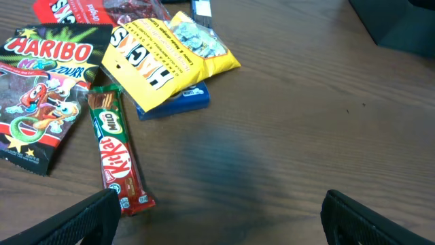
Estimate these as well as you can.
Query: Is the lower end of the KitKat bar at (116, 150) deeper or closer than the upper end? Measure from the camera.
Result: Closer
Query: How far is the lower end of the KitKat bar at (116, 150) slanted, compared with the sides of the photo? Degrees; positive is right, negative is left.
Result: 13
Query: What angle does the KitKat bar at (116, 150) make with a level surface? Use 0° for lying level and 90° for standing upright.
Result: 1 deg
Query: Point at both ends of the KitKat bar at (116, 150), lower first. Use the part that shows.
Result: (131, 215) and (101, 86)
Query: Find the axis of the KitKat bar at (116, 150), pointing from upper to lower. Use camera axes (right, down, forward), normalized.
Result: (0.40, 0.80, -0.44)
